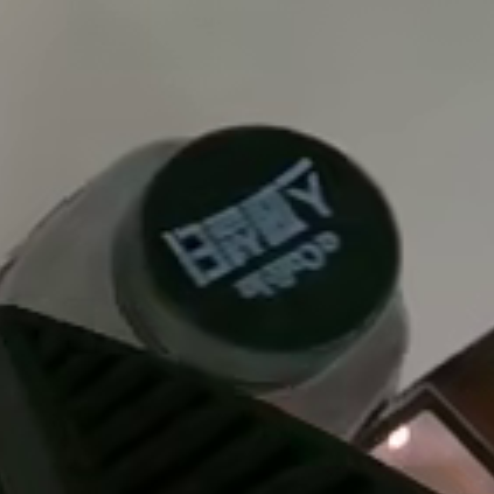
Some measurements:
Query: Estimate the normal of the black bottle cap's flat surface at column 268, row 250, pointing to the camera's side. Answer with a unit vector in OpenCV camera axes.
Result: x=0.27, y=-0.34, z=-0.90
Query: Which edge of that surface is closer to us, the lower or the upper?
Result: the lower edge
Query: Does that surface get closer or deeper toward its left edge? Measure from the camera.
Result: closer
